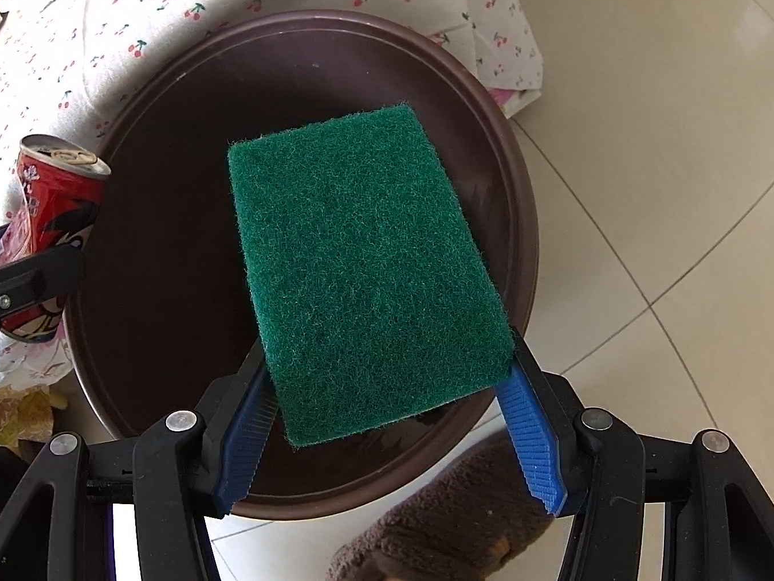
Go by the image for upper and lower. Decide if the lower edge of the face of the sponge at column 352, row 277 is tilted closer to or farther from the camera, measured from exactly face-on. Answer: closer to the camera
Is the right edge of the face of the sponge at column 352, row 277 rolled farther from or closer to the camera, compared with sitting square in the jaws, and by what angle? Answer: 5 degrees farther from the camera
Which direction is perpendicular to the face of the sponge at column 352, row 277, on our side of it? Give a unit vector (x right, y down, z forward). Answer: (0.08, -0.28, -0.96)
